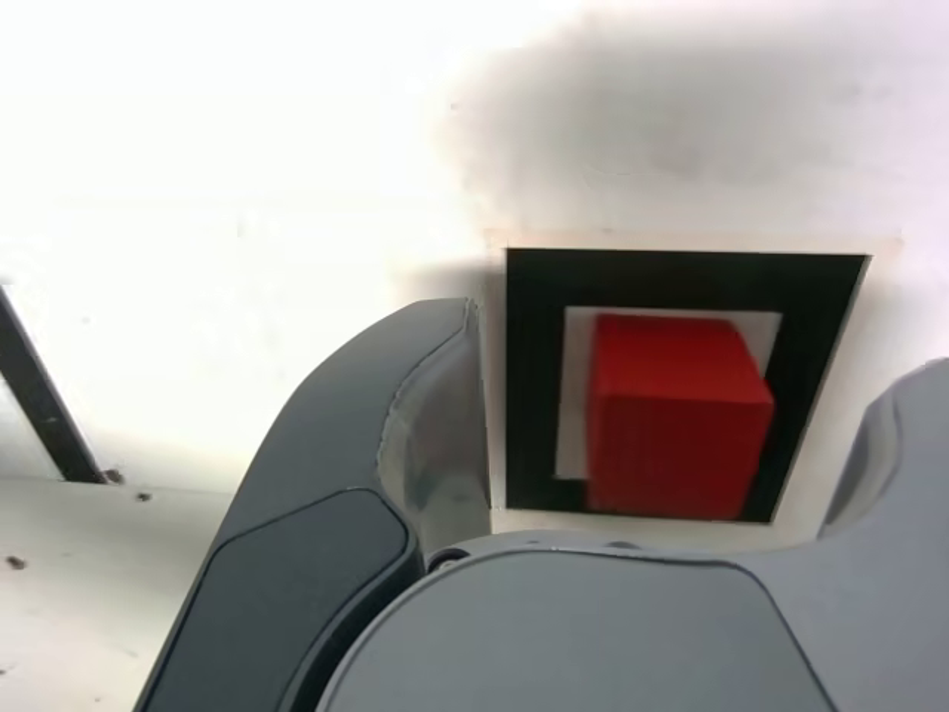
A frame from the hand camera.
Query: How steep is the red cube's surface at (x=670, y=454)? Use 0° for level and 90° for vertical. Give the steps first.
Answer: Normal (right, down, forward): x=-0.13, y=0.51, z=-0.85
Up: x=-0.11, y=0.54, z=-0.83
Result: 2°
